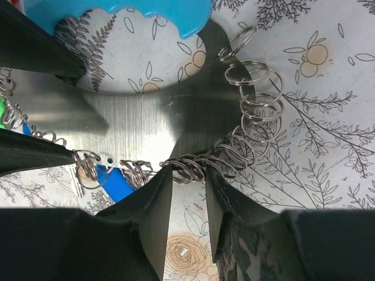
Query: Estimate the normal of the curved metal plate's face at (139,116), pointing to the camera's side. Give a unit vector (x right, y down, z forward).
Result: x=-0.24, y=0.29, z=-0.93
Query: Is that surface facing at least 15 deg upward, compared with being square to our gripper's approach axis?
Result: yes
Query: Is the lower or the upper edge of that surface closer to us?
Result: the upper edge
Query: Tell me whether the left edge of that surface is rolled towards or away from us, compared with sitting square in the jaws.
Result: away from us
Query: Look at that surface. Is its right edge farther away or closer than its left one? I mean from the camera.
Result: closer
